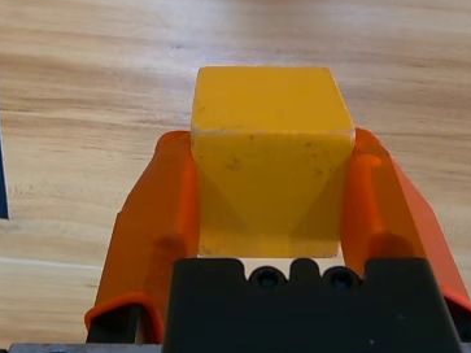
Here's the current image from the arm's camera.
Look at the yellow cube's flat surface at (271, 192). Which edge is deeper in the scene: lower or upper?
The lower edge.
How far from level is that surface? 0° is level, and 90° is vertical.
7 degrees.
